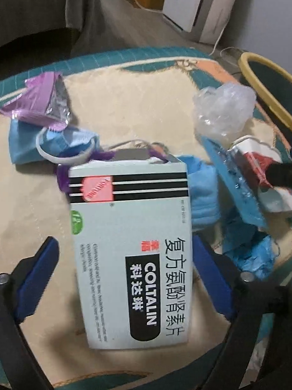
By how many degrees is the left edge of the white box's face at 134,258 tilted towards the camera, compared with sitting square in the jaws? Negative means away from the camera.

-1

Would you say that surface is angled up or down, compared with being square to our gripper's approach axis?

up

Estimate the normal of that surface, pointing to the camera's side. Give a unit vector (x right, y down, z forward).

x=0.10, y=-0.09, z=-0.99

